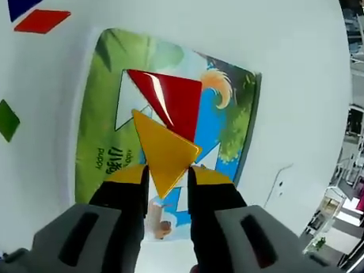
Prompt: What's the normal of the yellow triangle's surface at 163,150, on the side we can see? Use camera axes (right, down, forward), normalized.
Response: [0.16, 0.17, -0.97]

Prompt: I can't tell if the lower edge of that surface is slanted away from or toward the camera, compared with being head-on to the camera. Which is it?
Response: away

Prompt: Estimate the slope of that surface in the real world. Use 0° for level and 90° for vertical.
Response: 15°

